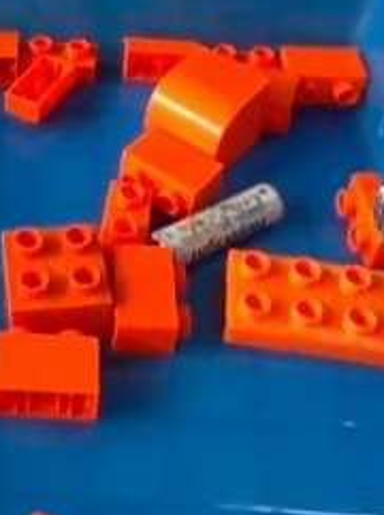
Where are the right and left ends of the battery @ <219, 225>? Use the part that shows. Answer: <280, 197> and <159, 252>
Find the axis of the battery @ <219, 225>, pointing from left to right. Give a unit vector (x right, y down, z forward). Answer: x=0.80, y=-0.38, z=0.45
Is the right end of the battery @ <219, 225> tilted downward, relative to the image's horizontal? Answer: No.
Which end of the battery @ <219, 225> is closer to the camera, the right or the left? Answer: Left.
